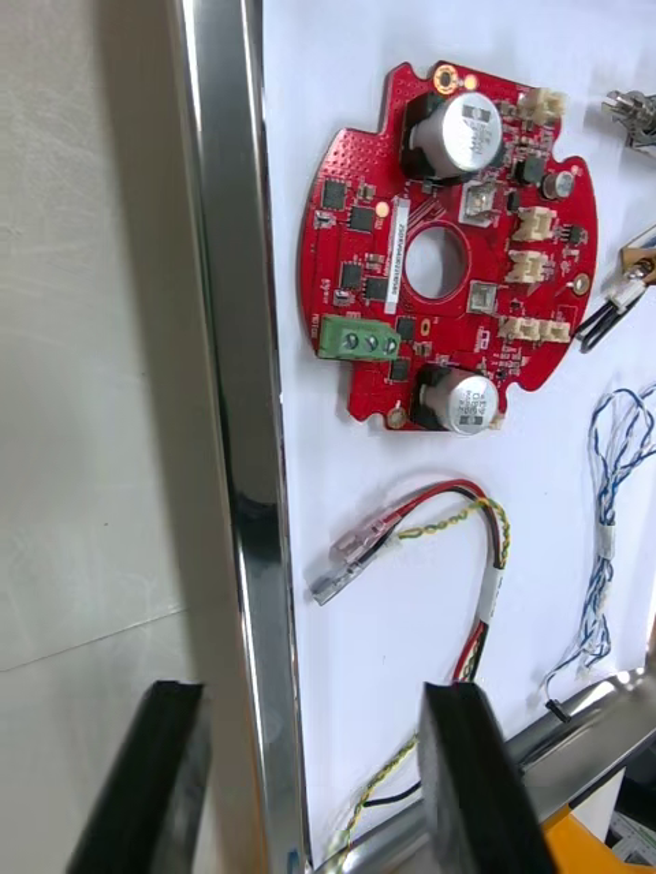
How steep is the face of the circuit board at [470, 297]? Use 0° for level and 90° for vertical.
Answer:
11 deg
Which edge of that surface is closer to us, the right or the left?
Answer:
left
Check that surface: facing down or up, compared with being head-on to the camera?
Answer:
down
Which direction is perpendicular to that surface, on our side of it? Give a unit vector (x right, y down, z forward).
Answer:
x=0.34, y=0.35, z=-0.87
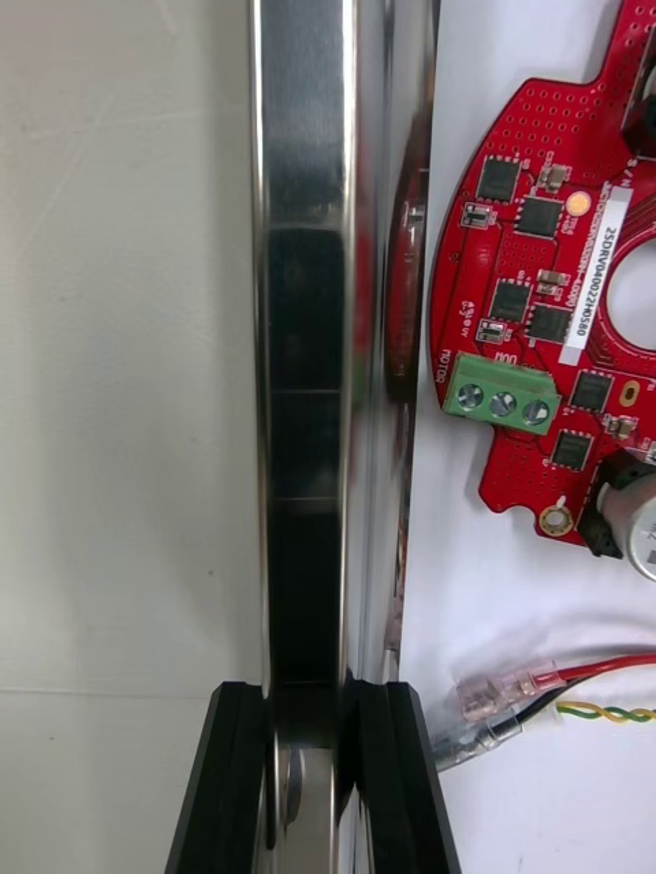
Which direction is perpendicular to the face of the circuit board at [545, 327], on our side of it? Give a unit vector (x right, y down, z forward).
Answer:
x=-0.15, y=0.26, z=-0.95
